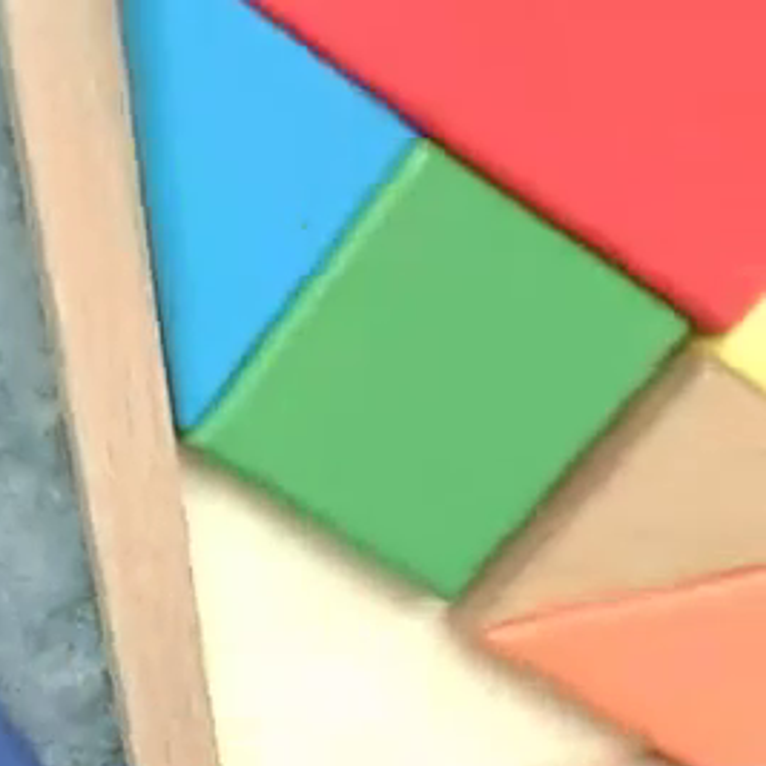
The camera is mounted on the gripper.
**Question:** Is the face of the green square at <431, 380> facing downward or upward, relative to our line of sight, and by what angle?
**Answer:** Downward by 11 deg.

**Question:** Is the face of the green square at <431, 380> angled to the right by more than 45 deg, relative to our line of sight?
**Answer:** No.

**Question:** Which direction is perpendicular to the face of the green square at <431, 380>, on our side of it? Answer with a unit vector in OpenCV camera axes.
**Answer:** (0.33, 0.18, -0.93)

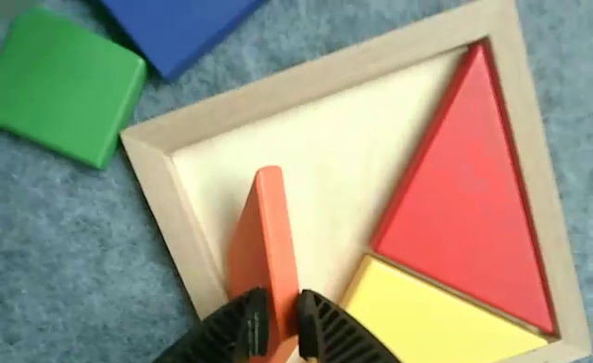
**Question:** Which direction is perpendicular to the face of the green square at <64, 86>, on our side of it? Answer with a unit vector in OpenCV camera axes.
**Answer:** (0.03, 0.09, -1.00)

